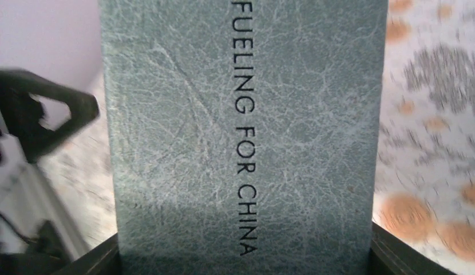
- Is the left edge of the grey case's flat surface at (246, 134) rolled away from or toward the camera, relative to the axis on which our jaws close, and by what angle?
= 3° toward.
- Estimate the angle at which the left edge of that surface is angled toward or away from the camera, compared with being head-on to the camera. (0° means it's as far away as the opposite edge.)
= 2° toward.
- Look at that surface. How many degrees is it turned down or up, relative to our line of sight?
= 6° down.
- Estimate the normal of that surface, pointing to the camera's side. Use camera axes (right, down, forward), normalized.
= x=-0.01, y=0.11, z=-0.99
